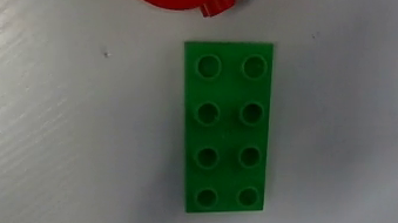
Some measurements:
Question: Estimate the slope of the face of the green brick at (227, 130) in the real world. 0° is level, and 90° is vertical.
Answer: 1°

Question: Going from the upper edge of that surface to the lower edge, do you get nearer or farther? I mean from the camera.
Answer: Farther

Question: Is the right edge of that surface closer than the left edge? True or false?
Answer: False

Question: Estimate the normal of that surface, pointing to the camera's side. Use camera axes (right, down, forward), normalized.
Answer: (0.12, 0.15, -0.98)

